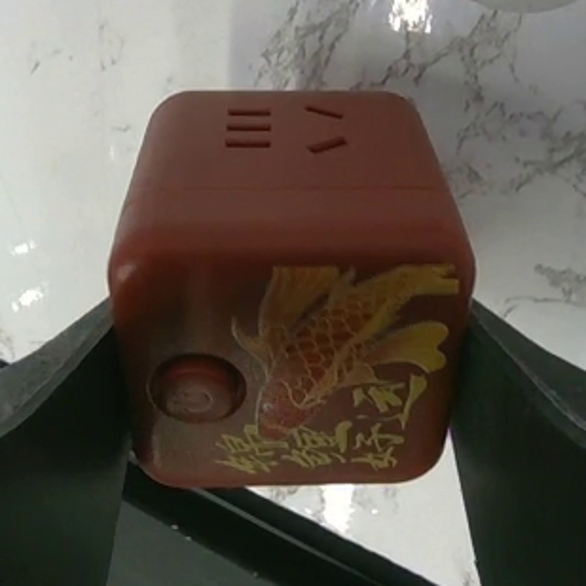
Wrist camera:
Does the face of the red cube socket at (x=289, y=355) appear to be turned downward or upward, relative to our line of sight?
downward

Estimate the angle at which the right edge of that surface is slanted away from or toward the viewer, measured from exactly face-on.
0 degrees

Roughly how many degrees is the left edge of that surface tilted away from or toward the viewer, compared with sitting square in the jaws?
0 degrees

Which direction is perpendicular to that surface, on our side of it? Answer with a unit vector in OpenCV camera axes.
[0.00, 0.59, -0.81]

